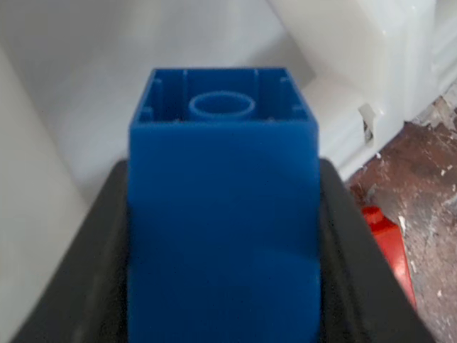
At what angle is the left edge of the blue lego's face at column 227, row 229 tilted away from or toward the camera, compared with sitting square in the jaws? toward by 2 degrees
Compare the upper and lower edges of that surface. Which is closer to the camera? upper
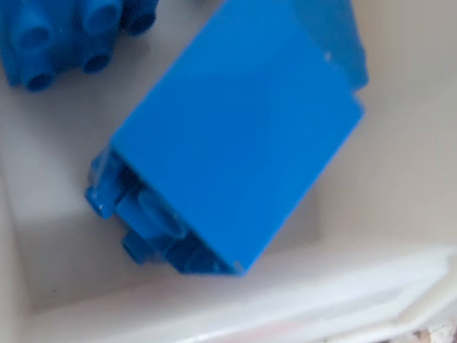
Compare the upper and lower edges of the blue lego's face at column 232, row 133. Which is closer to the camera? lower
